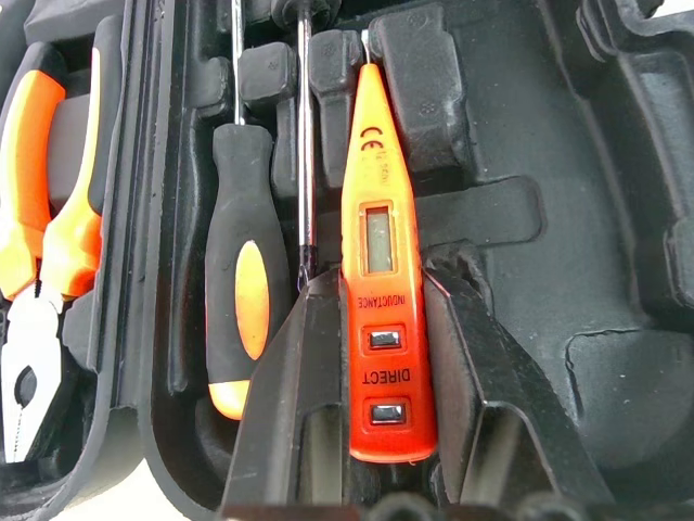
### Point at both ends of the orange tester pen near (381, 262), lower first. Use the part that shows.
(395, 462) and (367, 63)

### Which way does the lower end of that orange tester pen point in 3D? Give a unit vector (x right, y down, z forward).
x=0.03, y=0.89, z=-0.45

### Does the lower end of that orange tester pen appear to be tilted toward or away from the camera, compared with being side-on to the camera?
Toward.

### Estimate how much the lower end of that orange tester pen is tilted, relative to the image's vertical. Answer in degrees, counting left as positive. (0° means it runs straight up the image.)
-4

